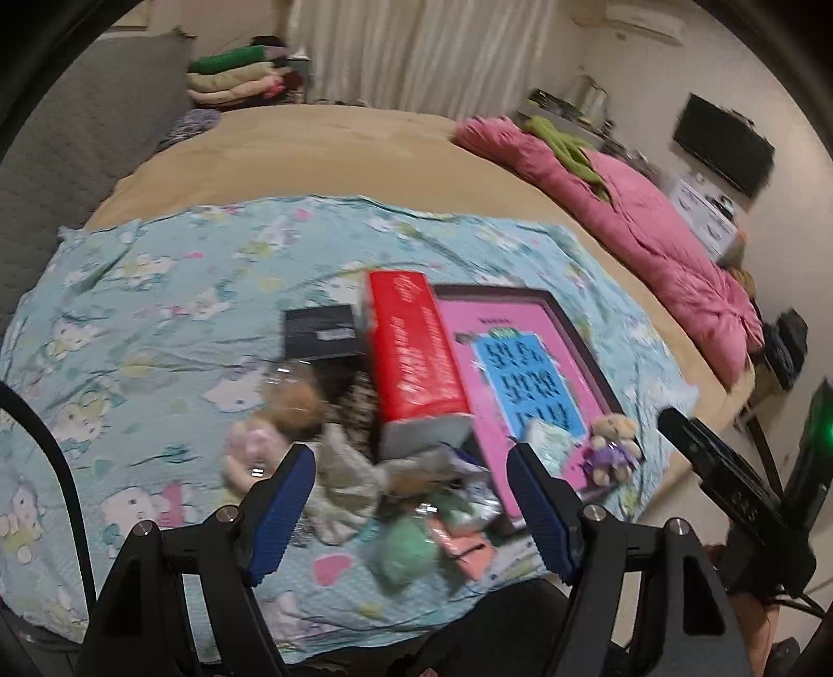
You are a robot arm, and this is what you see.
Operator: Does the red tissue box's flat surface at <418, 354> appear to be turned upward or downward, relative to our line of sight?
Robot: Up
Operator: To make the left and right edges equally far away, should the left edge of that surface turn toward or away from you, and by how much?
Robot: Turn it 13° away from me
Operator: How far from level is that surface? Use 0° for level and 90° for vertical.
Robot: 3°
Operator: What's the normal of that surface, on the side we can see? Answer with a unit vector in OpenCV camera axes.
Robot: (0.18, -0.66, -0.73)
